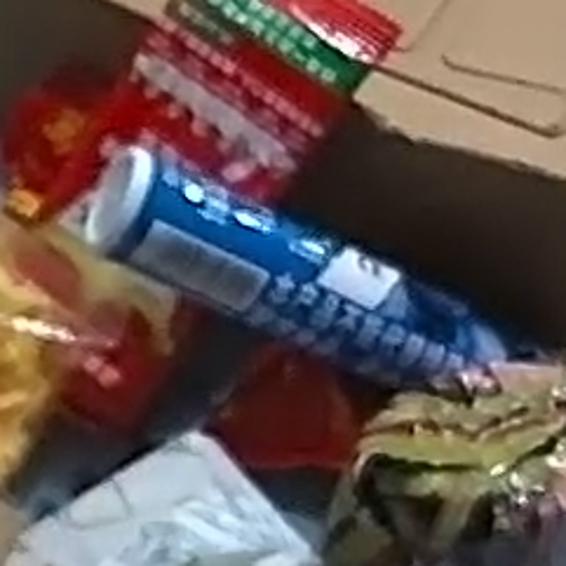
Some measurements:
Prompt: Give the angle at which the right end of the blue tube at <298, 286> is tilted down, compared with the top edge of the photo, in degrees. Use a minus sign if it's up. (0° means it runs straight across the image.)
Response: 25

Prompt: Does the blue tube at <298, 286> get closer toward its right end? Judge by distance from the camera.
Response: No

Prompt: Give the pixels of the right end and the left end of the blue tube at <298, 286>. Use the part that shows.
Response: <508, 384> and <87, 191>

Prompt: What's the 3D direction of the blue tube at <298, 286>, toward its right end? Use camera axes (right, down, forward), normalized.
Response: (0.85, 0.38, 0.36)

